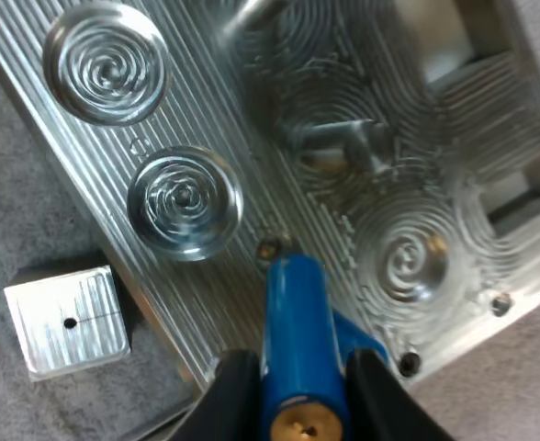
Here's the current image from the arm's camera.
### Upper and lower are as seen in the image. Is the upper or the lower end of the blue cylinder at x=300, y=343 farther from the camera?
Upper.

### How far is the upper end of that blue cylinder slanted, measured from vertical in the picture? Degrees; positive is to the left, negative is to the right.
2

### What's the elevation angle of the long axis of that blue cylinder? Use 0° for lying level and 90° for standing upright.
71°.

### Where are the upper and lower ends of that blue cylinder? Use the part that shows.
x=296, y=255 and x=304, y=438

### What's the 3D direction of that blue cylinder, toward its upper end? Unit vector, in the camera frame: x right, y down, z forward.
[0.03, -0.31, 0.95]

